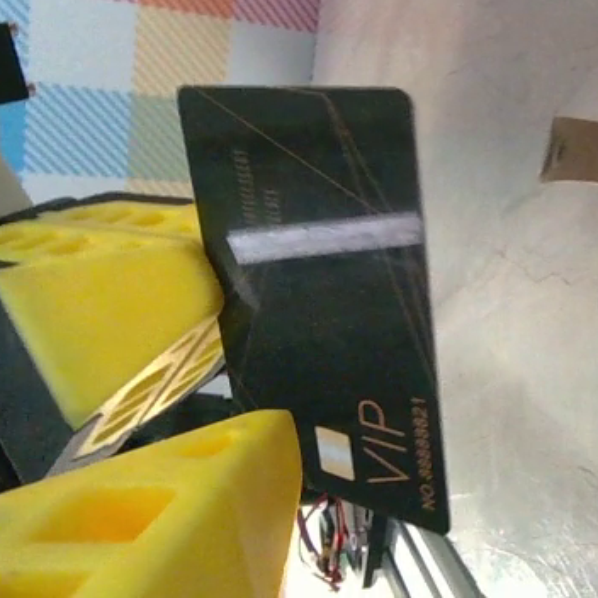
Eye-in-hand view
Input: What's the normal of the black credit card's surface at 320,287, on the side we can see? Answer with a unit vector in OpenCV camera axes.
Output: (-0.65, 0.40, -0.65)
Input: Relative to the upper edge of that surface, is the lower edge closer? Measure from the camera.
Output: No.
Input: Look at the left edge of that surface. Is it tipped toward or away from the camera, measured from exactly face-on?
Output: Away from the camera.
